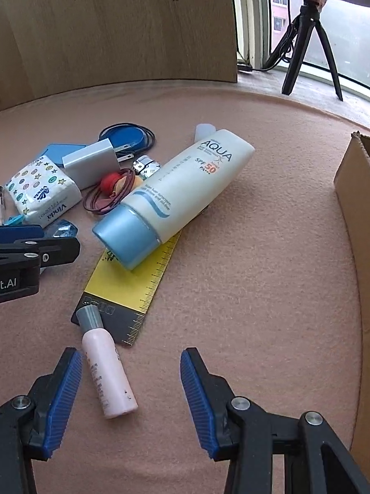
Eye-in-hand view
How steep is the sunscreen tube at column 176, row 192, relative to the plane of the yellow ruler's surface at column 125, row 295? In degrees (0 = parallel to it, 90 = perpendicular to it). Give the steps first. Ends: right column 243, row 135; left column 110, row 252
Axis, left to right (right, down, forward): x=0.69, y=-0.67, z=0.27
Other normal: x=-0.04, y=-0.53, z=-0.85
Result: 6°
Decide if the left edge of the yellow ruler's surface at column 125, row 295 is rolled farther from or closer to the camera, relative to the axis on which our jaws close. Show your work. Normal (right, down, forward): x=-0.04, y=-0.53, z=-0.85
Line between the fingertips: x=0.98, y=0.02, z=0.21
Result: farther from the camera
